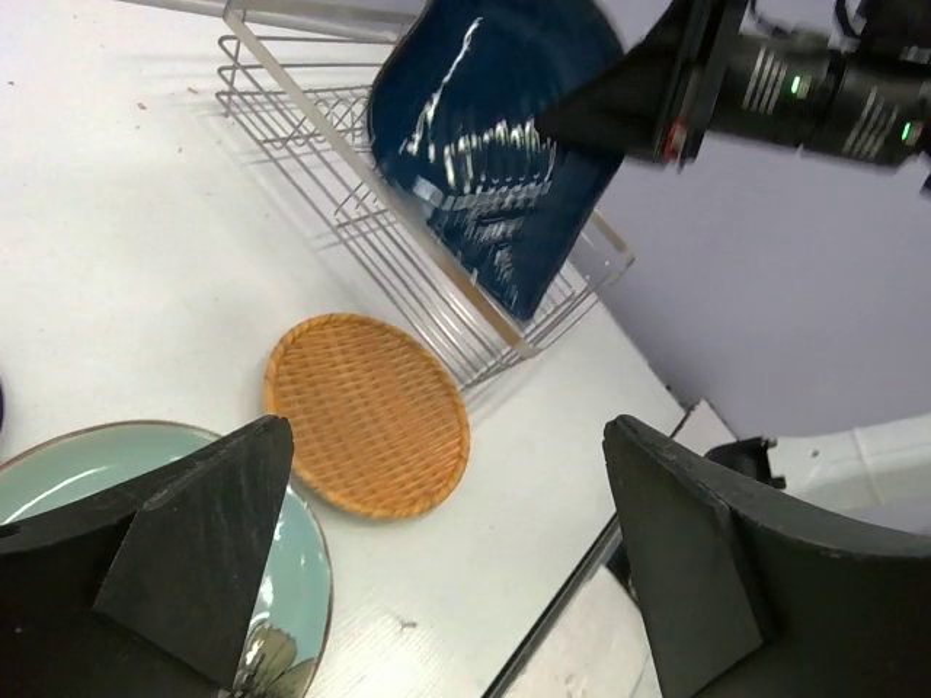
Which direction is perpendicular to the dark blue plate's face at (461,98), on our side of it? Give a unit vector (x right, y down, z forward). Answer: (0.10, 0.23, -0.97)
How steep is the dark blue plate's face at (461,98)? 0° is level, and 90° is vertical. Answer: 58 deg
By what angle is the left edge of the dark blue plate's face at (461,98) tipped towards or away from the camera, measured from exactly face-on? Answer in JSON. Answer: {"direction": "towards", "degrees": 5}
